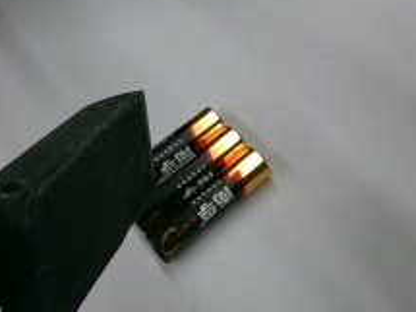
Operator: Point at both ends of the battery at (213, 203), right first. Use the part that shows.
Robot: (264, 158) and (156, 251)
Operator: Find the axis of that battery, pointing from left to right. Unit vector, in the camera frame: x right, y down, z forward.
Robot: (0.77, -0.63, 0.08)
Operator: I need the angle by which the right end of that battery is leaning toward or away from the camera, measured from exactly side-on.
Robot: 1 degree away
